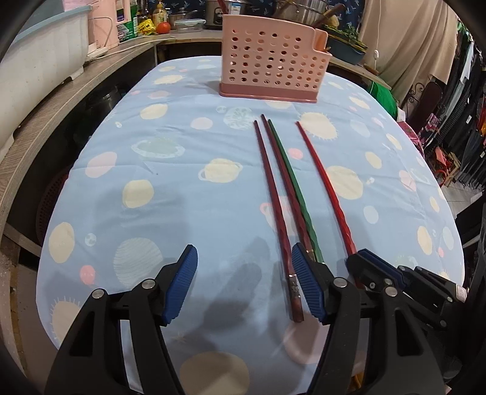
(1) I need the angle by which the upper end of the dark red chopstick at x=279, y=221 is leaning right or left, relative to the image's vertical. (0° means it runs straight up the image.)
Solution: 12 deg left
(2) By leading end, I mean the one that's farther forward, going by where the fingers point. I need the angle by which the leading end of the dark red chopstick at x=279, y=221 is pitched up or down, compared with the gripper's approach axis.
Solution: 42 deg up
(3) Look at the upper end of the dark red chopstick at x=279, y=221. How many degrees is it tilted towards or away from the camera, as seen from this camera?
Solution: 32 deg away
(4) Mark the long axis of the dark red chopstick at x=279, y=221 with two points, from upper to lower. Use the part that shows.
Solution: x=254, y=120 and x=298, y=322
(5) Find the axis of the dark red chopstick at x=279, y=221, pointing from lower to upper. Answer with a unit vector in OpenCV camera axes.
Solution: (-0.11, -0.84, 0.54)
